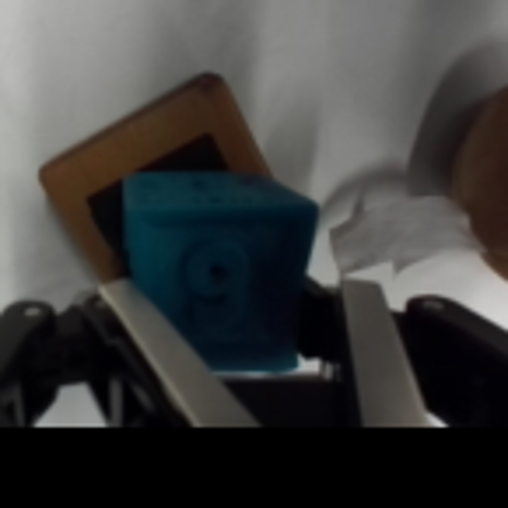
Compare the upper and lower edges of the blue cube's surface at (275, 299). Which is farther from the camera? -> the lower edge
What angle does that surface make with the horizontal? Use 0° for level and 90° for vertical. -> 2 deg
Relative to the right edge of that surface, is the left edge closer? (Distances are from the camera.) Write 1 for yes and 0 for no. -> 1
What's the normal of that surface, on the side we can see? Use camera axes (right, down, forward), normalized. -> (0.30, 0.31, -0.90)
